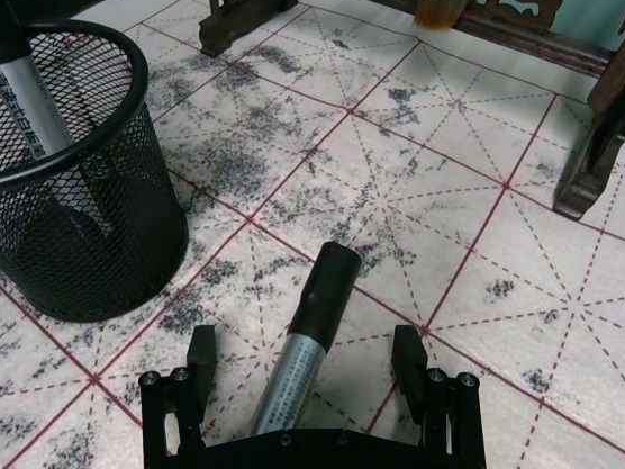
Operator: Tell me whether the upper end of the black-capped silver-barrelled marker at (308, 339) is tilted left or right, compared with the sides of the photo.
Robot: Right
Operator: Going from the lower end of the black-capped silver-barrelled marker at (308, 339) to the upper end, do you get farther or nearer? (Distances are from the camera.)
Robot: Farther
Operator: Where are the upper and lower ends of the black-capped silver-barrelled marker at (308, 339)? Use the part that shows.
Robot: (345, 246) and (268, 442)
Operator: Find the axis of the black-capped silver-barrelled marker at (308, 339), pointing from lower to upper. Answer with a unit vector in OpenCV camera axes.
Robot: x=0.36, y=-0.80, z=0.48
